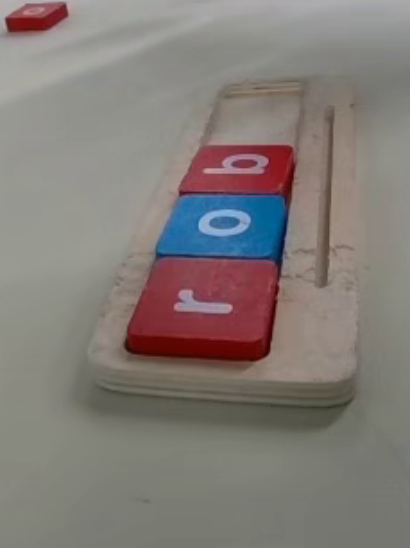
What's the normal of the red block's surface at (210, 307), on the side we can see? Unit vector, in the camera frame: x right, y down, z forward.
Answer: x=-0.10, y=-0.79, z=-0.61
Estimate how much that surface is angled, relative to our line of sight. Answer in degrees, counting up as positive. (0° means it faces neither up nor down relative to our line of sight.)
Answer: 49
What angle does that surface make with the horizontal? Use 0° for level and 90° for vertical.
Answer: 1°
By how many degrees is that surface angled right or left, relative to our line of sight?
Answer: Left by 8°
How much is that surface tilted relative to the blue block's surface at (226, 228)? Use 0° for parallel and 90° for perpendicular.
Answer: 1°
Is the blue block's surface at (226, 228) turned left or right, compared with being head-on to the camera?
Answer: Left
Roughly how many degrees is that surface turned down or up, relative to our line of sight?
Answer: Up by 57°
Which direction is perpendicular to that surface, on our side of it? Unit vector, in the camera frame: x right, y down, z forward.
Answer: x=-0.10, y=-0.79, z=-0.60
